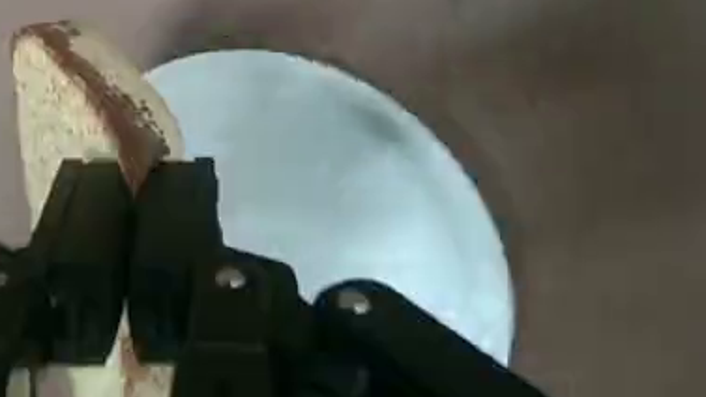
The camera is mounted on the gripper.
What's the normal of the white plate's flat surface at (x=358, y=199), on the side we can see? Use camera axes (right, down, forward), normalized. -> (-0.21, 0.45, -0.87)
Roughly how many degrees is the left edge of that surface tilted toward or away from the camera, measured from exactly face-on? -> 13 degrees away from the camera
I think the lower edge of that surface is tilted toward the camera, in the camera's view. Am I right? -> no
